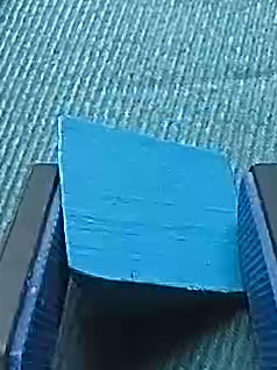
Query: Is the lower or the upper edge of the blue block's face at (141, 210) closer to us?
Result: the lower edge
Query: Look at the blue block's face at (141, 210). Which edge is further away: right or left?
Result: the right edge
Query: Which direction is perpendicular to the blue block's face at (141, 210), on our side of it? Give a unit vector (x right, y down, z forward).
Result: x=0.50, y=-0.48, z=-0.73
